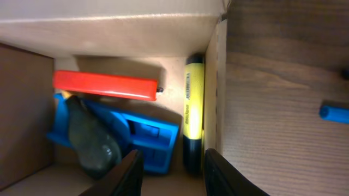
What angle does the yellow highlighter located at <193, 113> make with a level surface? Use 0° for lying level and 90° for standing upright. 0 degrees
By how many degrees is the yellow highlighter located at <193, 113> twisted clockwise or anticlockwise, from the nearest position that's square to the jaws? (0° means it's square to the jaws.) Clockwise by 2 degrees
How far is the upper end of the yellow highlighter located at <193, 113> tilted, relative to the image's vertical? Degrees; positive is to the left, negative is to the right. -2
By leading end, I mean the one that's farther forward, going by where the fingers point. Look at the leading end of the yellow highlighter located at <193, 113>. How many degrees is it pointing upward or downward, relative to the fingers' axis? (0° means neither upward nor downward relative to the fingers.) Upward by 67 degrees
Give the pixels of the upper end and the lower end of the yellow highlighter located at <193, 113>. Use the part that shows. <196, 55> and <191, 174>
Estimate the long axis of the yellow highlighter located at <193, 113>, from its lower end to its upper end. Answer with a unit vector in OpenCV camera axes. x=0.04, y=-1.00, z=-0.03
